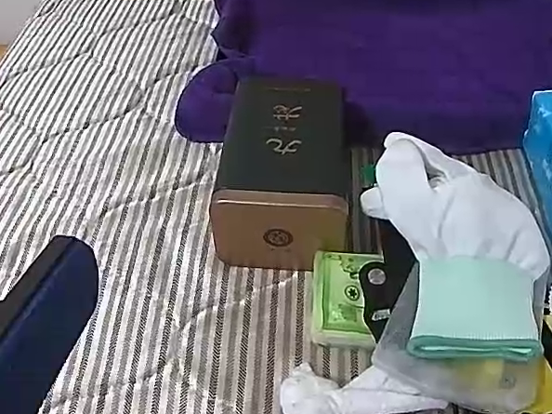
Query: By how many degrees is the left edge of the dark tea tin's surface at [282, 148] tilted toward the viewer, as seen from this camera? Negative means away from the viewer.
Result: -1
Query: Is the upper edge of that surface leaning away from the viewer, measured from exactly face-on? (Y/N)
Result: Y
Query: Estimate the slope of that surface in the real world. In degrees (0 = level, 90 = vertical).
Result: 1 deg
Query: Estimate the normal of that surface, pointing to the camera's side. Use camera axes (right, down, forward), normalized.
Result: x=-0.03, y=-0.65, z=-0.76
